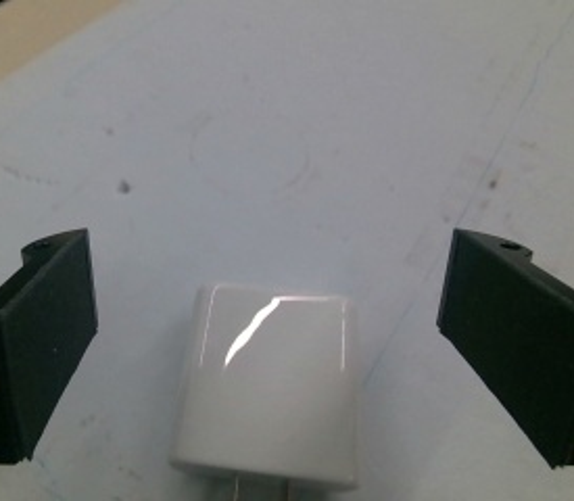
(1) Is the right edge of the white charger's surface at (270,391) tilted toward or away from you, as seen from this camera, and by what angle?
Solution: Away by 6°.
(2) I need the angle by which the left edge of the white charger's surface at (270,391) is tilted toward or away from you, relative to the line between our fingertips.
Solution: Toward by 1°.
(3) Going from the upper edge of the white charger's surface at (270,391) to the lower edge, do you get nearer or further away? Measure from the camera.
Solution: Nearer.
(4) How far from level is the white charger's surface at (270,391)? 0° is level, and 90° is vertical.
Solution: 3°.
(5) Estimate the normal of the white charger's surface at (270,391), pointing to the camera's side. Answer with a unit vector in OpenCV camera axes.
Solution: x=0.13, y=-0.48, z=-0.87
